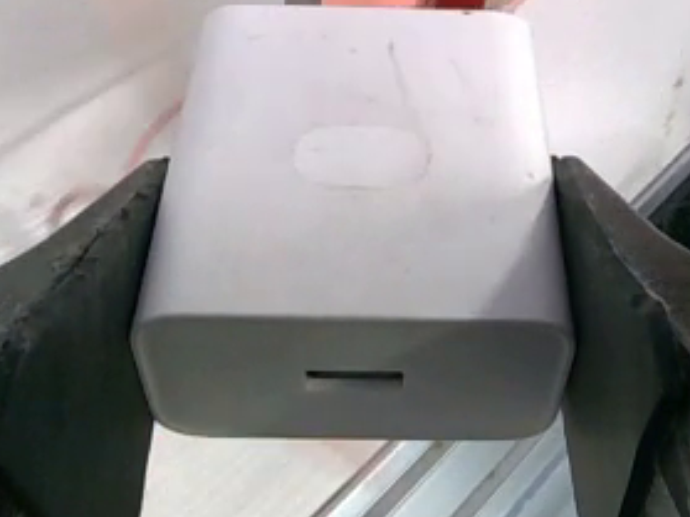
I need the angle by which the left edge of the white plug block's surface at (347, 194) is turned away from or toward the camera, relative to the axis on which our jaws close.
3 degrees toward
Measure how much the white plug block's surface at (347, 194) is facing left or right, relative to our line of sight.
0 degrees
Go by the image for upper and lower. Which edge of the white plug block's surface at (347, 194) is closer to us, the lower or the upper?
Lower
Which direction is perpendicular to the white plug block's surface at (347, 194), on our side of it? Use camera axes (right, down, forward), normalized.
[0.00, -0.48, -0.88]
